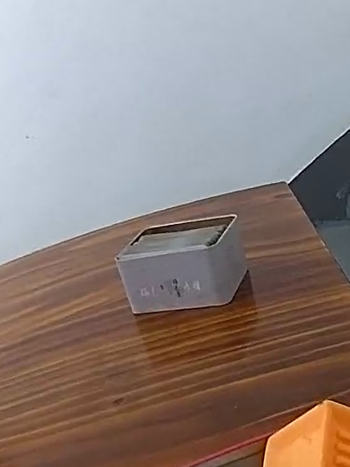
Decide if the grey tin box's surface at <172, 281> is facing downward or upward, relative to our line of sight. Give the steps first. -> Normal (right, down, forward): x=-0.37, y=0.36, z=-0.86
Result: Downward
